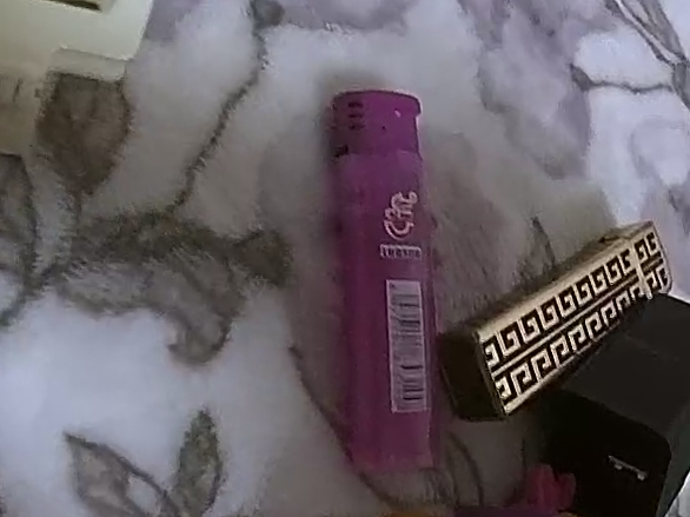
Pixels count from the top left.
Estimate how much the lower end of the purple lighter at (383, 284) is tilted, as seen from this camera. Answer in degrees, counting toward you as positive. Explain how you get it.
Ends: lower (392, 480); upper (368, 89)
Axis, upper to lower (right, down, forward): (0.06, 0.98, -0.17)
Result: 8

